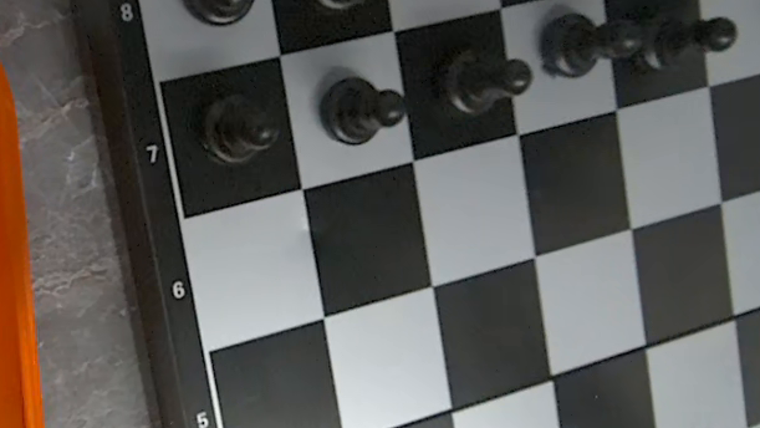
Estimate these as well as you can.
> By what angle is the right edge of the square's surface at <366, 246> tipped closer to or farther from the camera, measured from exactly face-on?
Farther from the camera by 28 deg.
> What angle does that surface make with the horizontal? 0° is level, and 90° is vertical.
1 deg.
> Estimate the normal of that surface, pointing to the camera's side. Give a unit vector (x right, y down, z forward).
[0.48, 0.08, -0.87]
